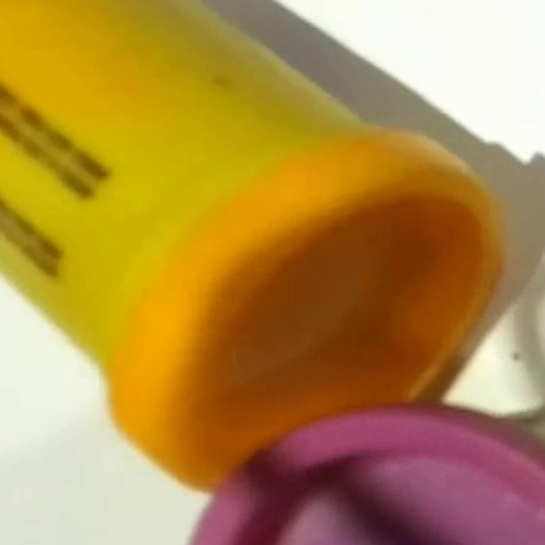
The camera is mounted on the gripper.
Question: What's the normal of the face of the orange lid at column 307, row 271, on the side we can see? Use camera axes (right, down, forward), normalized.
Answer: x=0.58, y=0.63, z=-0.52

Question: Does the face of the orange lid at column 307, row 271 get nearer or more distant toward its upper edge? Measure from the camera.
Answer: nearer

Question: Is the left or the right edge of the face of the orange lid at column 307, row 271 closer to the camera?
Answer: left

